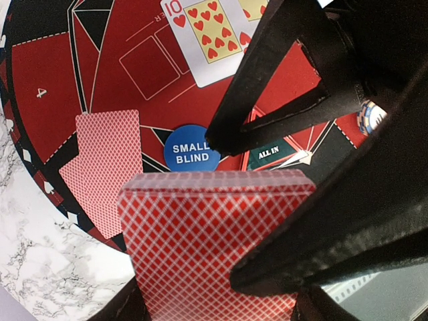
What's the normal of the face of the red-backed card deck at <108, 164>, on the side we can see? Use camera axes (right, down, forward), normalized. [0.06, 0.25, -0.97]
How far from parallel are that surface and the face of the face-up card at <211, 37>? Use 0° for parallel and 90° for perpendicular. 0°
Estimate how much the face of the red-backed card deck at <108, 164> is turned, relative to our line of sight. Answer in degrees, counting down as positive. 17
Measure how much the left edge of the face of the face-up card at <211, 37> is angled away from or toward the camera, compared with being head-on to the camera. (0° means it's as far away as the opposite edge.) 3° toward the camera
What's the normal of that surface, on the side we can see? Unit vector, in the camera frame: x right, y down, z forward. [0.06, 0.25, -0.97]
